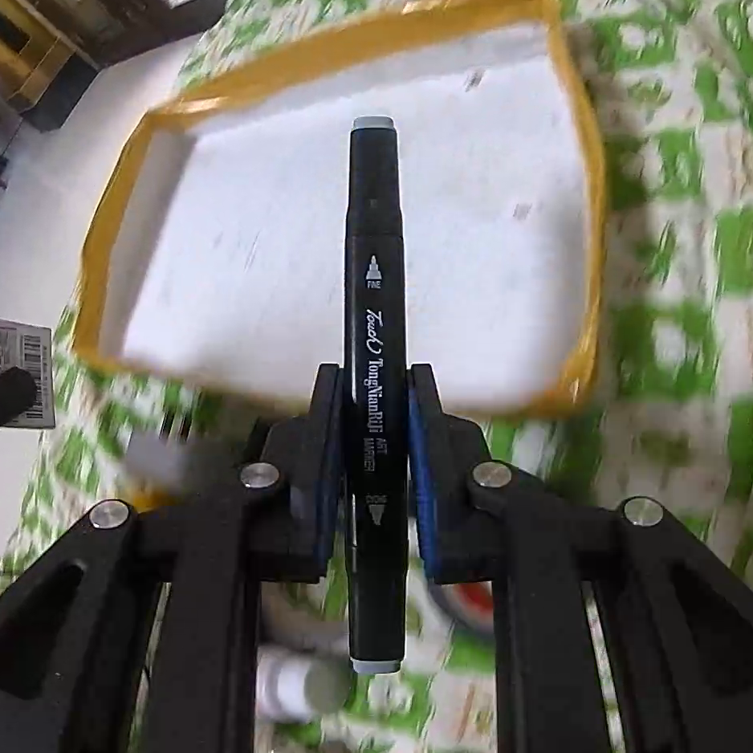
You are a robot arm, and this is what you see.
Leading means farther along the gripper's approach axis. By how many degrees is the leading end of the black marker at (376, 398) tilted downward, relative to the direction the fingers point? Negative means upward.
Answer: -55
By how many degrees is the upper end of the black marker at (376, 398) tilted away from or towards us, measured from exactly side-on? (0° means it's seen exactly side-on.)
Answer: Away from us by 5°.
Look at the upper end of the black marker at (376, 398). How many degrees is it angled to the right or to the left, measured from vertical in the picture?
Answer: 0°.
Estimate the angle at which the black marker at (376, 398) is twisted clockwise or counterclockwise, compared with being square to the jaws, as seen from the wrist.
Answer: 0°.
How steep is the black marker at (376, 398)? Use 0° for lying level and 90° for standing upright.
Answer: 6°.
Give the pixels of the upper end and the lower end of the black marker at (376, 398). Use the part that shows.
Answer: (376, 117) and (375, 673)
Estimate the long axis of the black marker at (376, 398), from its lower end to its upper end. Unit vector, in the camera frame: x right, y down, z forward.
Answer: (0.00, -0.99, 0.10)
